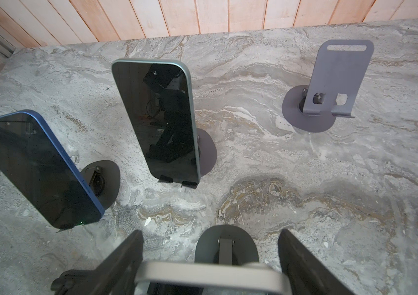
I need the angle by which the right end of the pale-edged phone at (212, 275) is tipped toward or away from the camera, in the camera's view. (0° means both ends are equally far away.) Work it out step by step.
Ends: right (289, 281); left (137, 270)
Axis, left to right (right, down, forward): (0.99, 0.00, -0.11)
Result: Toward the camera by 5 degrees.
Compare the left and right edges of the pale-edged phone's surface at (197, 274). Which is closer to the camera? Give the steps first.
Normal (right, down, forward): (-0.12, -0.53, -0.84)
Result: The right edge.
